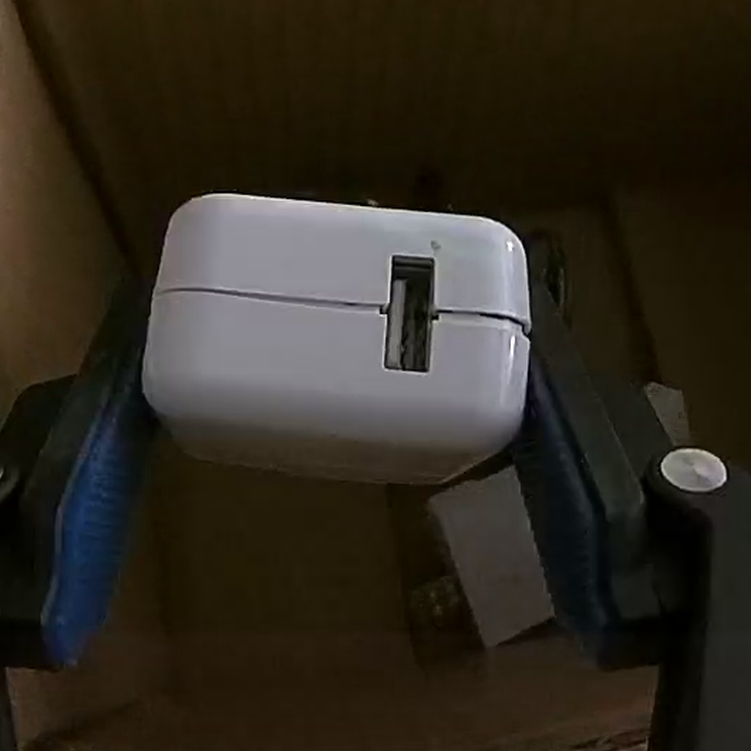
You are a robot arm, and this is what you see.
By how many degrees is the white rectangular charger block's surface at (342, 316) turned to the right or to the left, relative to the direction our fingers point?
to the right by 6°
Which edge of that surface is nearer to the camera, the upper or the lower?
the lower edge
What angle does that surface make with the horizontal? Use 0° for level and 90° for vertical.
6°
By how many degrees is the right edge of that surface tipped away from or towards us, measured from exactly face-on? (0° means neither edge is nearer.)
away from us by 6°
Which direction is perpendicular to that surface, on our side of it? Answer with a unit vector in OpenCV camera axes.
x=0.14, y=-0.18, z=-0.97
